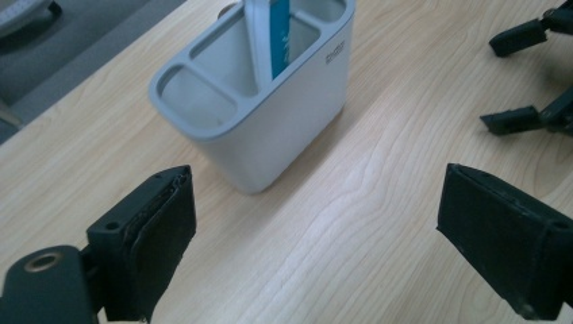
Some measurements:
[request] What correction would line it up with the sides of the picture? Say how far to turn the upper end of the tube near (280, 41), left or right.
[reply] Turn it 2° left.
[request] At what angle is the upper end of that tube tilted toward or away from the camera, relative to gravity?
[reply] 18° away.
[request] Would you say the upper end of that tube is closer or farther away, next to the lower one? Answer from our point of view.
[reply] Closer.
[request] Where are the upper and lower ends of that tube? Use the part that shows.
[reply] (281, 0) and (279, 79)
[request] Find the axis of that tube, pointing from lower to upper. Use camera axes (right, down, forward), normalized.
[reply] x=0.04, y=-0.71, z=-0.71
